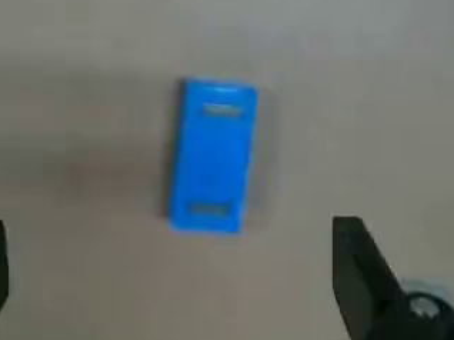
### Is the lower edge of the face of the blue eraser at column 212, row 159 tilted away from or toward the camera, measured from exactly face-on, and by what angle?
14° away

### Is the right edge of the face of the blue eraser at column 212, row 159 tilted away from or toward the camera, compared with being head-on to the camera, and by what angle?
4° away

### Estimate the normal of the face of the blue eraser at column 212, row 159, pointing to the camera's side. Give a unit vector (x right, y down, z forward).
[0.10, 0.25, -0.96]

